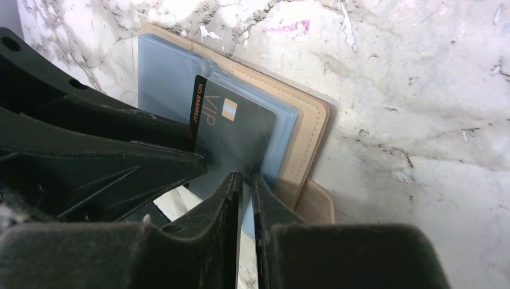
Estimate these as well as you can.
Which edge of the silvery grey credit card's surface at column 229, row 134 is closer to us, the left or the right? Right.
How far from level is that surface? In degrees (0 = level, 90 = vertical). 6°.
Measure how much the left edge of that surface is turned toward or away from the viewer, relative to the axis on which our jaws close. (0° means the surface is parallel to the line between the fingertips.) 34° away.
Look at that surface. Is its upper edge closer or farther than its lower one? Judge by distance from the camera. Closer.
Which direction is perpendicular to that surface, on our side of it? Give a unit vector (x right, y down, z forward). [-0.57, 0.27, -0.78]
